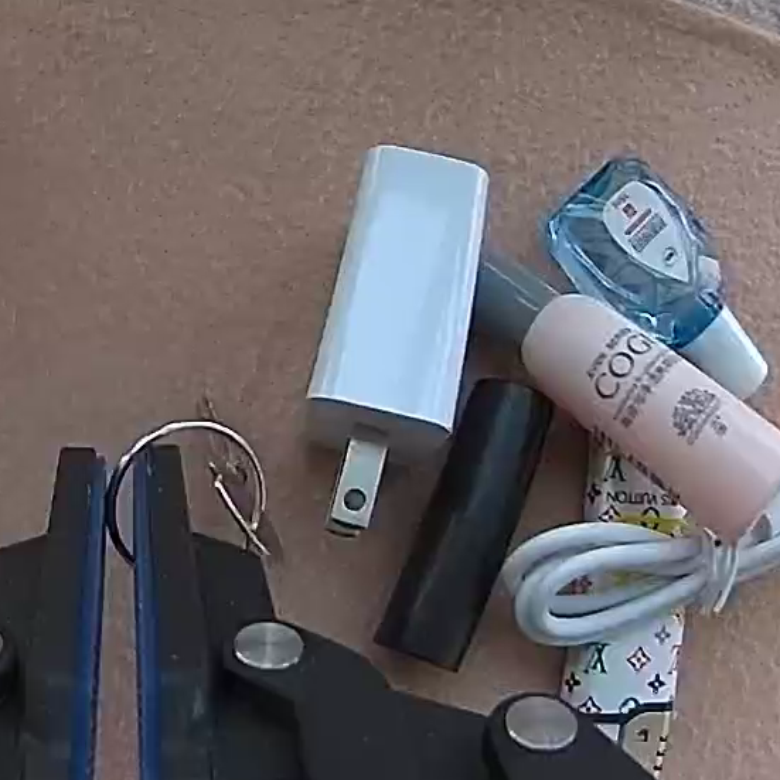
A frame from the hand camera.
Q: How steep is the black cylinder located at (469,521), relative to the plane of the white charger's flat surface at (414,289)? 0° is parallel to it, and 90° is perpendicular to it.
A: 1°
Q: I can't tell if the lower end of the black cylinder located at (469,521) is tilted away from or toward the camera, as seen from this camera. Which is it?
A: toward the camera
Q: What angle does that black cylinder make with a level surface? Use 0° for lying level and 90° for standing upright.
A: 1°
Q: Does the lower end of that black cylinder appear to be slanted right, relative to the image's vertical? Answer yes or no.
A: no
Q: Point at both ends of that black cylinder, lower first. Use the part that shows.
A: (416,660) and (515,380)
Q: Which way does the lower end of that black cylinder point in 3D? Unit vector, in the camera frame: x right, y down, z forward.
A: [-0.32, 0.90, -0.28]
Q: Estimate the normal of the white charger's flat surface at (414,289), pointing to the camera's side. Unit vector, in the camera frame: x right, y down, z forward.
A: [0.16, -0.25, -0.95]
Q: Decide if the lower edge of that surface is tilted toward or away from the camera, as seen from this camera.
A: toward the camera
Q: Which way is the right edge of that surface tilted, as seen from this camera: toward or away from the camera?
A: away from the camera
